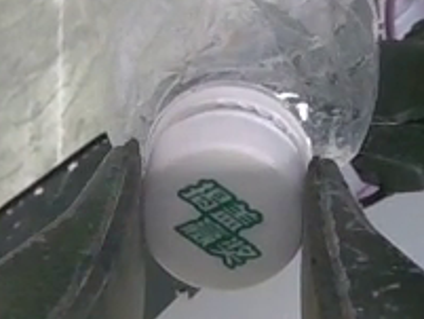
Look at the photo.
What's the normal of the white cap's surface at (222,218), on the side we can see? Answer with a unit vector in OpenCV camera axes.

[-0.04, 0.38, -0.92]

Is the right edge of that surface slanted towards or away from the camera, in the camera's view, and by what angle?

Towards by 2 degrees

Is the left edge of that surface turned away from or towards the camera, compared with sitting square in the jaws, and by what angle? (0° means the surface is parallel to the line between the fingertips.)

Towards by 2 degrees

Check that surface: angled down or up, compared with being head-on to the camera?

Down

